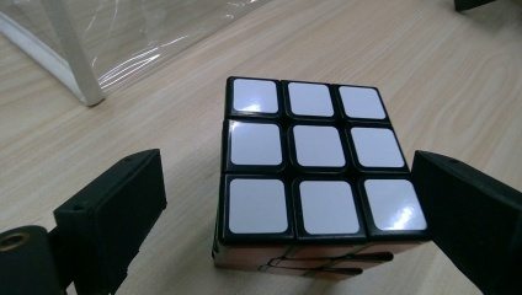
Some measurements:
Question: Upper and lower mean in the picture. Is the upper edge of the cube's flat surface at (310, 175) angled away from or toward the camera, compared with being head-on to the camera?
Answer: away

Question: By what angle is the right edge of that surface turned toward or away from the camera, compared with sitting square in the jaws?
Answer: 5 deg away

